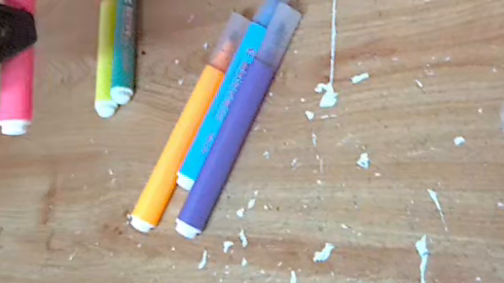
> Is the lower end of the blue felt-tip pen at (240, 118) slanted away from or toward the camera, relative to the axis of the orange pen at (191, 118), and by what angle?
1 degree toward
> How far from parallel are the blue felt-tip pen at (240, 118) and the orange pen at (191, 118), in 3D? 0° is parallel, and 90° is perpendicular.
1 degree
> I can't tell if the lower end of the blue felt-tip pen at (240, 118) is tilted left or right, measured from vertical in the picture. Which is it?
left
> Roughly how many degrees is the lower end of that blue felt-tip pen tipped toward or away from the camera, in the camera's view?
4 degrees toward
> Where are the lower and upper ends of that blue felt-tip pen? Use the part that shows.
(185, 237) and (291, 6)
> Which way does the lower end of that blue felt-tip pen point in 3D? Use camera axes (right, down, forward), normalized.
(-0.44, 0.90, -0.05)
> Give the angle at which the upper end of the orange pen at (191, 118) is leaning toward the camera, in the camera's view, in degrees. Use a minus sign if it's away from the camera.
-2
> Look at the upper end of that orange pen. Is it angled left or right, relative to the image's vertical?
right
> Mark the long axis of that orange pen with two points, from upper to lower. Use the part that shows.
(240, 15) and (138, 230)
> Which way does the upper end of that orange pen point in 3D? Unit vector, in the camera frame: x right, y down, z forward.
(0.43, -0.90, 0.04)
